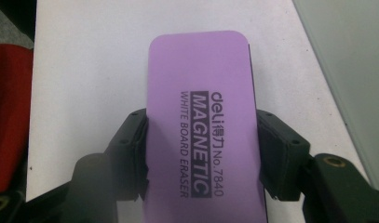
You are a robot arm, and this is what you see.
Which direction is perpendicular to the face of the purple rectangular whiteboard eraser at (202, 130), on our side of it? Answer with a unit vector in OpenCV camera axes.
x=-0.07, y=-0.28, z=-0.96
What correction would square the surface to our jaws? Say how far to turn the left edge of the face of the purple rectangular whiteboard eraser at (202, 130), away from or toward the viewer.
Turn it toward the viewer by 7 deg.
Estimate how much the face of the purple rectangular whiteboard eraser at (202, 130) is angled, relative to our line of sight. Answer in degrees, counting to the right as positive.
0
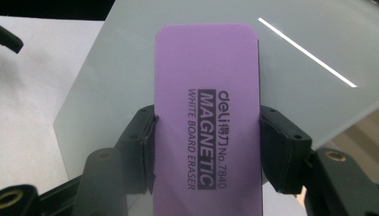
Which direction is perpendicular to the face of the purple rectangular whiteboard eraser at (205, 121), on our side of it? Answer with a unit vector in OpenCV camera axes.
x=-0.09, y=-0.07, z=-0.99
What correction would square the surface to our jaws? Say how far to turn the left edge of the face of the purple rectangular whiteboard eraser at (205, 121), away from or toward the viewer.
Turn it toward the viewer by 6 deg.
